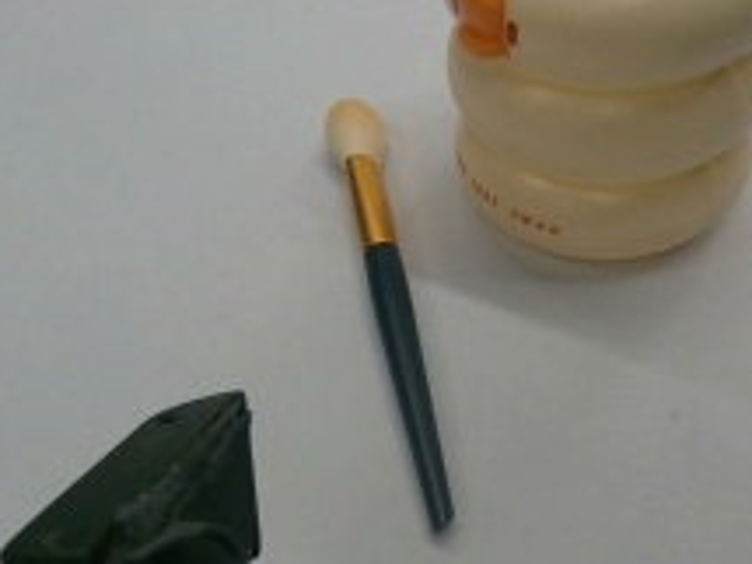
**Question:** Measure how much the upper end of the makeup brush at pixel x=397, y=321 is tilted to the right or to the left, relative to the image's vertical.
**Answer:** 12° left.

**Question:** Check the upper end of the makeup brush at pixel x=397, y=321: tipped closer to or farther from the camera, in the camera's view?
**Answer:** Farther.

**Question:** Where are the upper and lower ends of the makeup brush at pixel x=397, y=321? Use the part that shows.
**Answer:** x=348, y=99 and x=443, y=530

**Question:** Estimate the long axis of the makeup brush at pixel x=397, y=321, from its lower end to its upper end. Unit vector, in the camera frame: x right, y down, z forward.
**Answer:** (-0.15, -0.75, 0.64)

